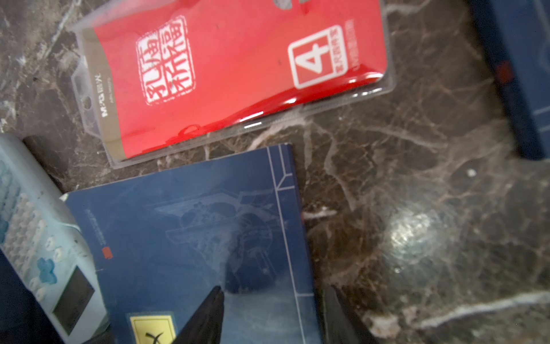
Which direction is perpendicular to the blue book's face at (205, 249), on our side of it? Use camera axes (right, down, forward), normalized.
[-0.19, 0.13, -0.97]
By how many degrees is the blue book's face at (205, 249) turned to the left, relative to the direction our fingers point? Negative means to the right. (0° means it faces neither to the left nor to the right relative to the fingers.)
13
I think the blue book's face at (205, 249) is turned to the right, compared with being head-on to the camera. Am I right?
No
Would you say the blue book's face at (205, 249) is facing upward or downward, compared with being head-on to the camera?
Down
